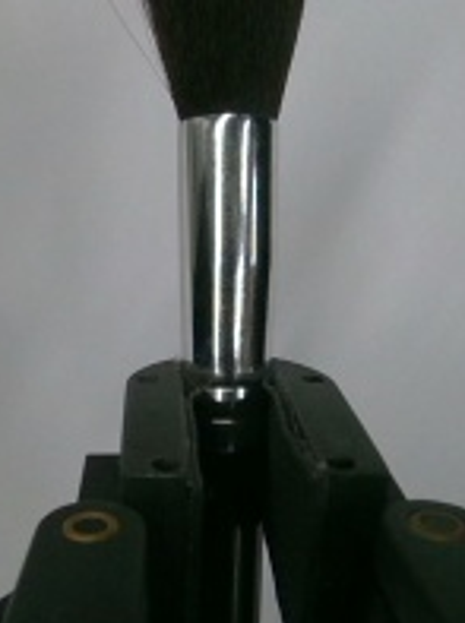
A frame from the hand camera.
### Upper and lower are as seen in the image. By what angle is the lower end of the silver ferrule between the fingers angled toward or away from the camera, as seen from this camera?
3 degrees away from the camera.

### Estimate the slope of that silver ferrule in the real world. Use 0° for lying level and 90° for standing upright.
22 degrees.

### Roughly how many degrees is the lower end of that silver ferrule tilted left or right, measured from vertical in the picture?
0 degrees.

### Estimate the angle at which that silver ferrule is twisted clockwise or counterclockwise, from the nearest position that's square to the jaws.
2 degrees counterclockwise.

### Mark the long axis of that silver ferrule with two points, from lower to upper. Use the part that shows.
column 227, row 403 and column 225, row 114

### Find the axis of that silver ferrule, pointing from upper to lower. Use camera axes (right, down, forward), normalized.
x=0.01, y=0.99, z=0.12

